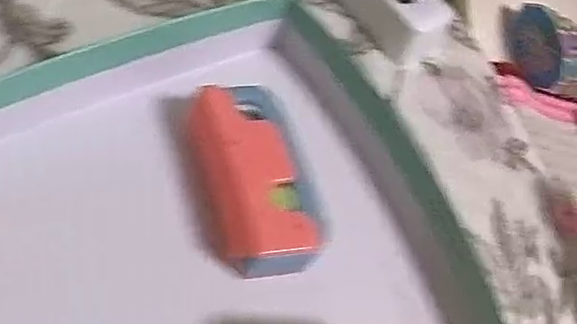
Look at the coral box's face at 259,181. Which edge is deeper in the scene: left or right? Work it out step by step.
Normal (right, down, forward): x=0.37, y=-0.56, z=-0.74
Result: Right
